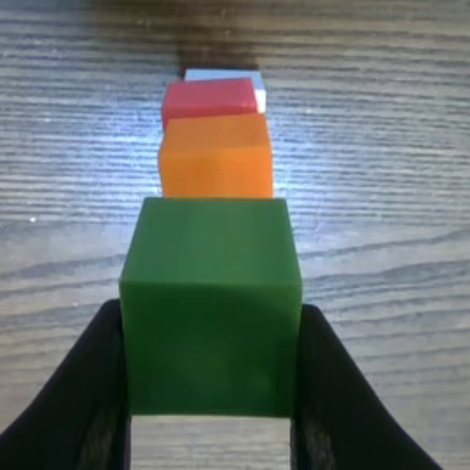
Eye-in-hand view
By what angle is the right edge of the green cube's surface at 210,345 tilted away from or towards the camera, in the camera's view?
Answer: 3 degrees towards the camera
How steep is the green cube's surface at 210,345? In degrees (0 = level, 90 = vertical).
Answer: 8 degrees
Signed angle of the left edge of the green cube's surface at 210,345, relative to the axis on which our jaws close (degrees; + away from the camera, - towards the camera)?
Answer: -2
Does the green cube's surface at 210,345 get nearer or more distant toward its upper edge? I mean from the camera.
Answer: nearer
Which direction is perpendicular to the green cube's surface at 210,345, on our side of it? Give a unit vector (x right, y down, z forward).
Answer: (-0.01, 0.36, -0.93)
